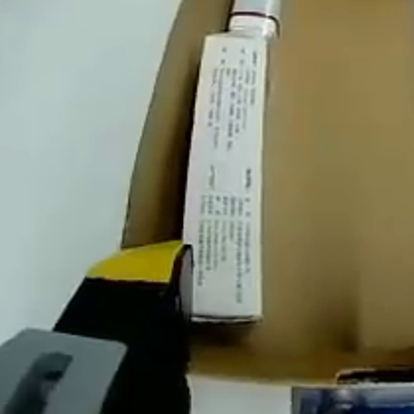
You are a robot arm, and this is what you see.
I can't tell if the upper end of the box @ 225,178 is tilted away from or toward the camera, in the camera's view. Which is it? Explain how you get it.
Ends: upper 234,34; lower 225,321
Axis, lower to upper (right, down, forward): x=0.05, y=-0.96, z=0.27
Result: Away.
